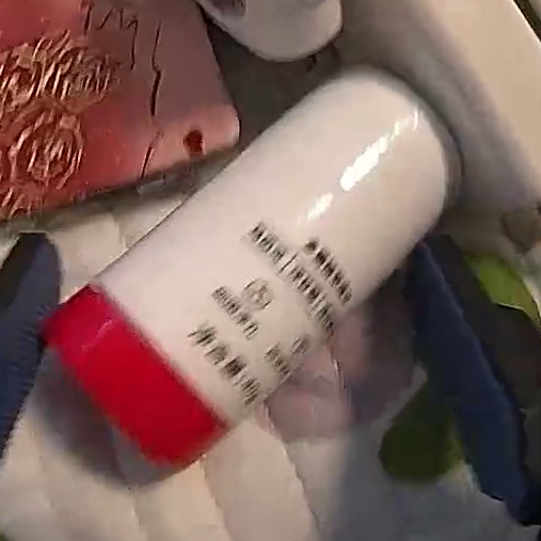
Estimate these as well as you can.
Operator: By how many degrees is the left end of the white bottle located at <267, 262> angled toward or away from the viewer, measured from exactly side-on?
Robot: toward by 14°
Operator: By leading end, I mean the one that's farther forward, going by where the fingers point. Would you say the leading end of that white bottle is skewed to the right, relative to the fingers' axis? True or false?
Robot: true
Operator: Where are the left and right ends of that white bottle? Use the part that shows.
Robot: <101, 408> and <426, 107>
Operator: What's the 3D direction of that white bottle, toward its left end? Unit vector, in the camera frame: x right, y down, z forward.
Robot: [-0.71, 0.67, -0.20]
